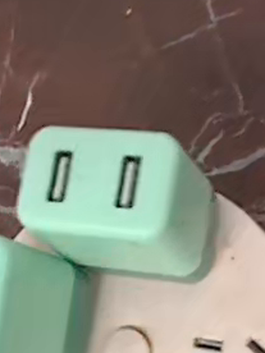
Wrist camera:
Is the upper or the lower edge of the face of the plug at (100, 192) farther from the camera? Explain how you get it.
Normal (right, down, forward): [-0.31, -0.32, -0.89]
Result: upper
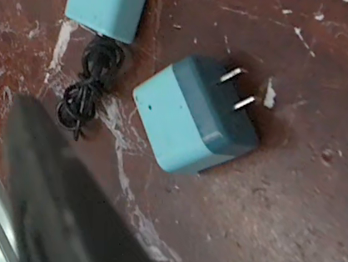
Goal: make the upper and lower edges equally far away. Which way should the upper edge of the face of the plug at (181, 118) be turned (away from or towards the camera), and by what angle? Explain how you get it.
Normal (right, down, forward): [-0.62, 0.02, -0.78]
Result: turn it away from the camera by 1 deg
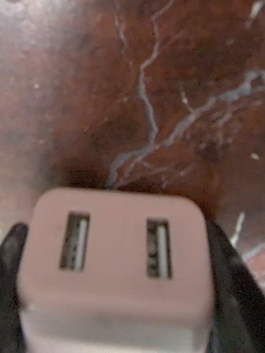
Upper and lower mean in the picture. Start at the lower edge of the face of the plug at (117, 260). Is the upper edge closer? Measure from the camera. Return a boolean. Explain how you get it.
Normal (right, down, forward): [0.05, -0.58, -0.81]
Result: false
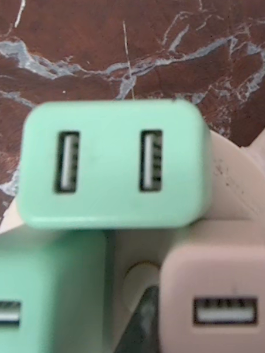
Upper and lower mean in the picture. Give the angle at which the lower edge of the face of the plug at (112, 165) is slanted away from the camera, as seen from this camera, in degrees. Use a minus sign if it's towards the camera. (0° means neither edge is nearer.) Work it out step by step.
Normal (right, down, forward): [-0.22, -0.01, -0.98]
Result: -2
